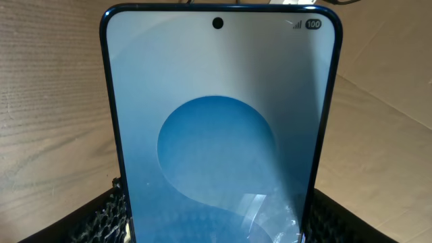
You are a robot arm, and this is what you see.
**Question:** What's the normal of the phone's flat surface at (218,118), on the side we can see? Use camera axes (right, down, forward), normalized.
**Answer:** [-0.03, 0.30, -0.95]

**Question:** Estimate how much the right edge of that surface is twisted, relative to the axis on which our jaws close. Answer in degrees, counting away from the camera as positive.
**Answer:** -1

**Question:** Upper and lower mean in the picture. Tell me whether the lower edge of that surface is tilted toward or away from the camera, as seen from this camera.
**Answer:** away

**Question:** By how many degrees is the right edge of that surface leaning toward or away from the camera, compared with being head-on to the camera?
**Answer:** 1° toward

